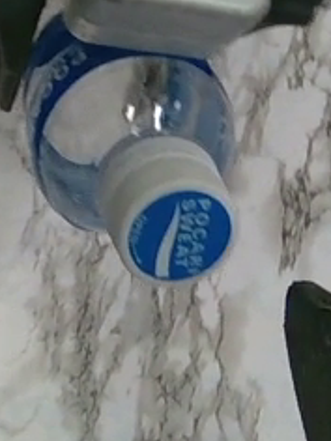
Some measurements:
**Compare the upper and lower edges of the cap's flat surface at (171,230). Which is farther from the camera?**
The lower edge.

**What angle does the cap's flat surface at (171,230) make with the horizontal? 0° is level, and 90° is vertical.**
26°.

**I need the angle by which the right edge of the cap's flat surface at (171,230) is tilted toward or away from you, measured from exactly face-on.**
Away from me by 16°.

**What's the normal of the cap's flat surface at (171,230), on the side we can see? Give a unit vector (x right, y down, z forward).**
(0.23, 0.47, -0.85)

